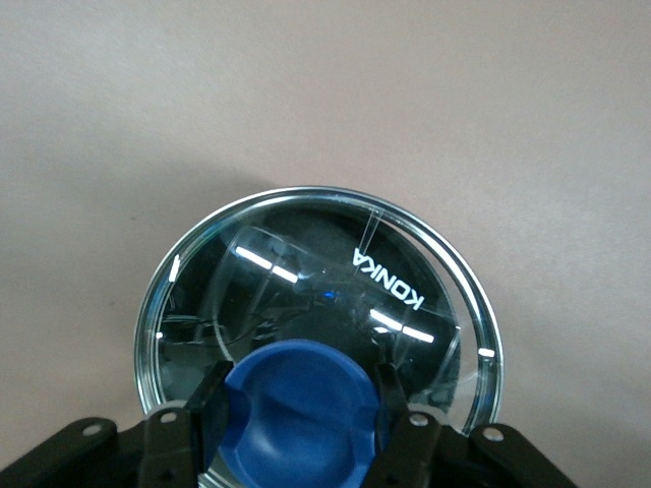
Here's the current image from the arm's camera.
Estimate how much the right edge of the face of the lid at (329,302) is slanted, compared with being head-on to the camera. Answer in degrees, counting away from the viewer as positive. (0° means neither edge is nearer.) -3
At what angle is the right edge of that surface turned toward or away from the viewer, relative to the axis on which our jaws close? 3 deg toward the viewer
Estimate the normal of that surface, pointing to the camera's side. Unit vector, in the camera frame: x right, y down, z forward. (-0.06, 0.06, -1.00)
